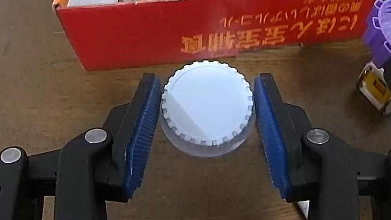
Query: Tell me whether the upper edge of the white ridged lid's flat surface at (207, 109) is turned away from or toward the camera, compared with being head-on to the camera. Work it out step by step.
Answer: Normal (right, down, forward): x=-0.03, y=-0.31, z=-0.95
Result: away
